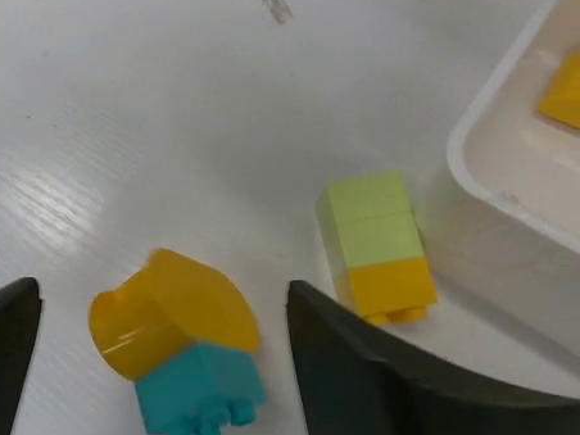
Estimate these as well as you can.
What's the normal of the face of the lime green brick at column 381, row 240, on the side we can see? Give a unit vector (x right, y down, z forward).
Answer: x=0.07, y=-0.27, z=-0.96
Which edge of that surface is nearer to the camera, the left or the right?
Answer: the left edge
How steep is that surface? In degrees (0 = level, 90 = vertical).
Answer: 2°
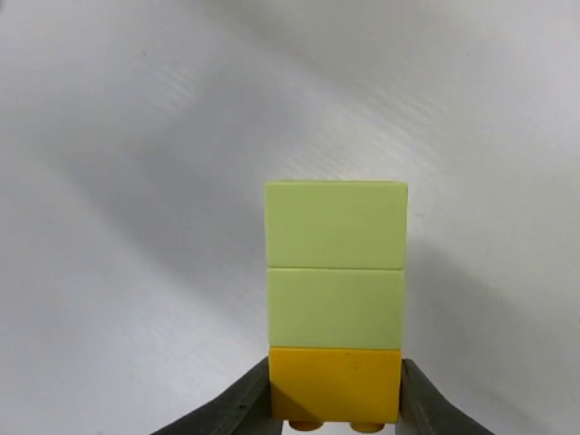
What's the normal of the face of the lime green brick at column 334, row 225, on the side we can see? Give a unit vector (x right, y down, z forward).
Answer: x=-0.19, y=0.06, z=-0.98
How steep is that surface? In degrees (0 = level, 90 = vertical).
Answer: 10°
